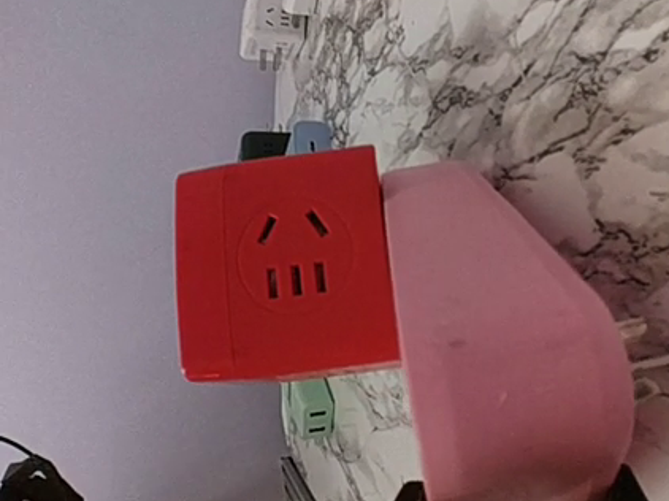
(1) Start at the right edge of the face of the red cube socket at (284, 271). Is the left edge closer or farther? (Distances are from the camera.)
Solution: Farther.
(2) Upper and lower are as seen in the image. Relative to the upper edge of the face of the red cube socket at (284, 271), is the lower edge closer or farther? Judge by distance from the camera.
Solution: Closer.
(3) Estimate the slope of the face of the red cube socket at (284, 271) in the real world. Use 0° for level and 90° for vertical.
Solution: 69 degrees.
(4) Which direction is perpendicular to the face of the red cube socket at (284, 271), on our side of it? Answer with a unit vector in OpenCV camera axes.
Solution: [-0.13, -0.28, -0.95]
